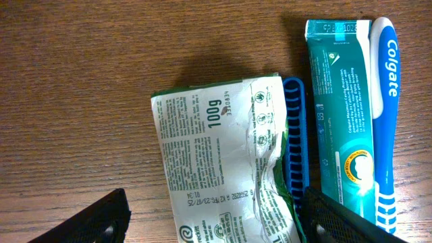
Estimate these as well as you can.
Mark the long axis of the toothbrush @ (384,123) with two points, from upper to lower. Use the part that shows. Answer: (384,16) and (384,231)
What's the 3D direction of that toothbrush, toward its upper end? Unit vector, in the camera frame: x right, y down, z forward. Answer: [-0.05, -1.00, -0.06]
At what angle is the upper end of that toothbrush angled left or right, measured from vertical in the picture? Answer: 0°
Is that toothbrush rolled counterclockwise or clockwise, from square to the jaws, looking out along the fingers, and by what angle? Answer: 4° counterclockwise
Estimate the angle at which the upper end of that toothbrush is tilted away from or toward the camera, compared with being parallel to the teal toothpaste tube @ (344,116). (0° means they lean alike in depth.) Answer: 6° toward
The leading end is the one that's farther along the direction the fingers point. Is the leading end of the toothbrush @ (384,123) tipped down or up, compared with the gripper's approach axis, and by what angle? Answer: 68° up
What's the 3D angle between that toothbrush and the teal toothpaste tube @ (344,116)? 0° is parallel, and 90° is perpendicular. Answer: 7°
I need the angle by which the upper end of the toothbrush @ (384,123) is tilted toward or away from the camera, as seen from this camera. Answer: 6° toward
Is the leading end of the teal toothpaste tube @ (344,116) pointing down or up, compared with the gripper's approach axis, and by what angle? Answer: 61° up
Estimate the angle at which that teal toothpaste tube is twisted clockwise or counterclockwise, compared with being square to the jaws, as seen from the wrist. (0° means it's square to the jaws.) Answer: 3° counterclockwise
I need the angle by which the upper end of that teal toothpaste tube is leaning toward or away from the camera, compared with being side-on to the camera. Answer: 3° away
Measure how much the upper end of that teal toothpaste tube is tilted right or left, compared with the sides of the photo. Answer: 4° left
